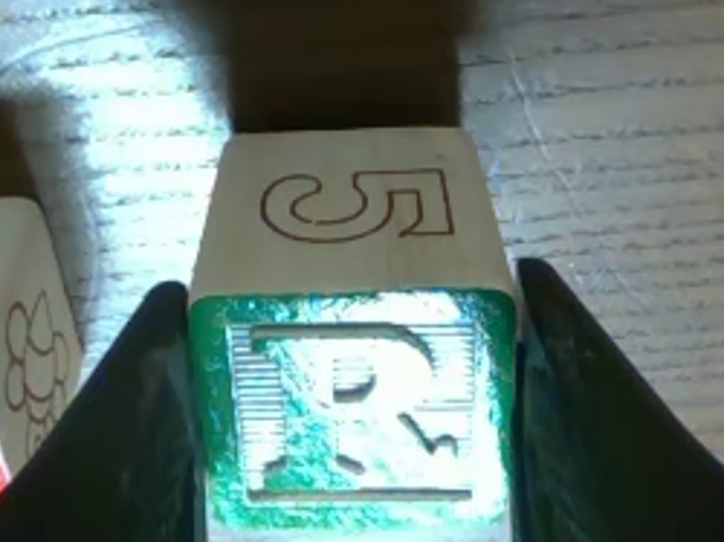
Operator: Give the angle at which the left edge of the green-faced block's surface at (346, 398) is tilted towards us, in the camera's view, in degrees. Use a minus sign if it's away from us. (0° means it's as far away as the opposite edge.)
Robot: -1
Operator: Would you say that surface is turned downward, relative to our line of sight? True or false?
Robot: true
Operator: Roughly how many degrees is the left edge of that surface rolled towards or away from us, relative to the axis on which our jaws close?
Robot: 1° away
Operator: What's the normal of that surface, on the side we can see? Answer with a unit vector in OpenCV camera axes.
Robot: (0.01, 0.48, -0.88)
